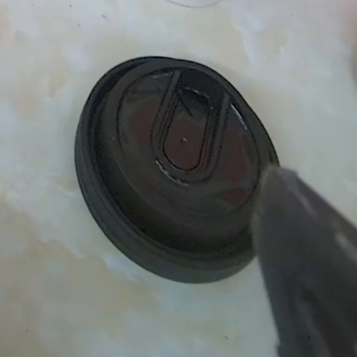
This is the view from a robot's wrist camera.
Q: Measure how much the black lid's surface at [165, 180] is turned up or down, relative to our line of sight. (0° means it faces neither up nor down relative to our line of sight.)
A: 21° up
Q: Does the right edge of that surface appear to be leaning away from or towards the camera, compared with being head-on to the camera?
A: away from the camera
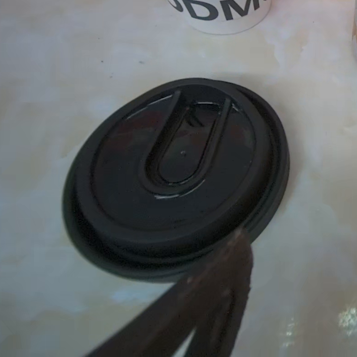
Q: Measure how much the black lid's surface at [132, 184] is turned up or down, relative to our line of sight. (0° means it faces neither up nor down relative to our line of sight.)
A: 20° up
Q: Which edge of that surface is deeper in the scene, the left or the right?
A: the left edge
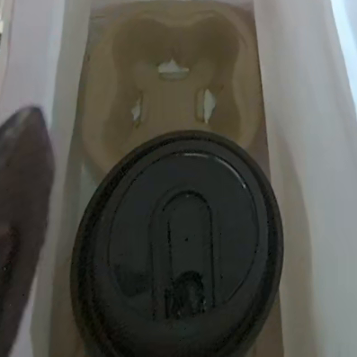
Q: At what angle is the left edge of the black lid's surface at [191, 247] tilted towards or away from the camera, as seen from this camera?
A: 7° towards the camera
